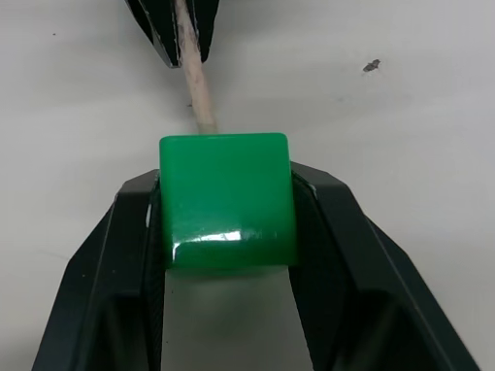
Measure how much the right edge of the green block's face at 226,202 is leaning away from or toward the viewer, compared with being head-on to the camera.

Away from the viewer by 4 degrees

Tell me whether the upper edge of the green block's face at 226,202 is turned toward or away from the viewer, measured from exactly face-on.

Away from the viewer

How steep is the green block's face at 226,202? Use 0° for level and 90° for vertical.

7 degrees

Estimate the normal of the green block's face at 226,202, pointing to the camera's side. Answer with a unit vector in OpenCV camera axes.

(0.11, -0.23, -0.97)

